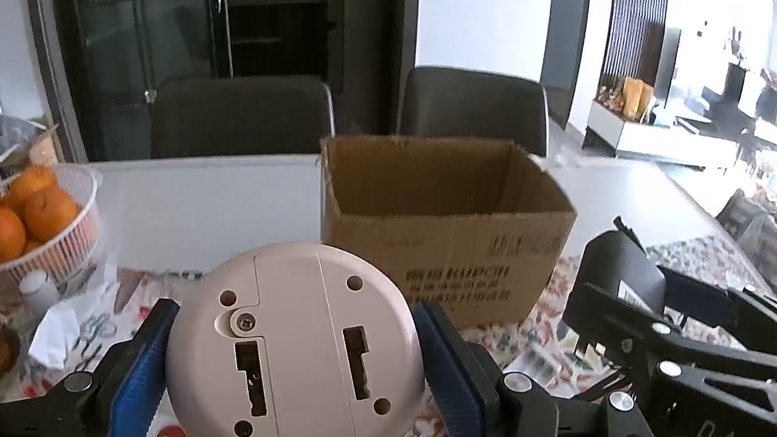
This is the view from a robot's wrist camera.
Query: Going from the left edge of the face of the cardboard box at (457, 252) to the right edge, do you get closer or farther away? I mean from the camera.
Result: farther away
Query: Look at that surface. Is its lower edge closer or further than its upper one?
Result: further
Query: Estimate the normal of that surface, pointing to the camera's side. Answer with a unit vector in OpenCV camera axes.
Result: x=0.11, y=0.62, z=-0.78
